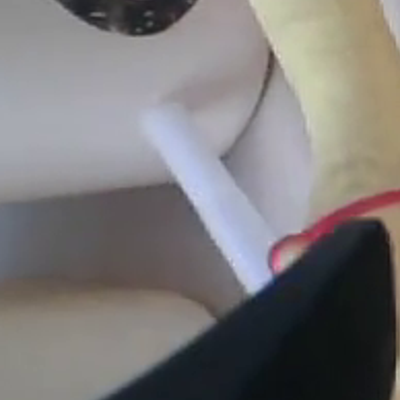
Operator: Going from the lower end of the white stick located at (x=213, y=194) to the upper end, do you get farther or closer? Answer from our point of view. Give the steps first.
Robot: Ends: upper (x=156, y=106); lower (x=270, y=282)
Axis, lower to upper (right, down, forward): [-0.48, -0.77, 0.42]
Result: farther
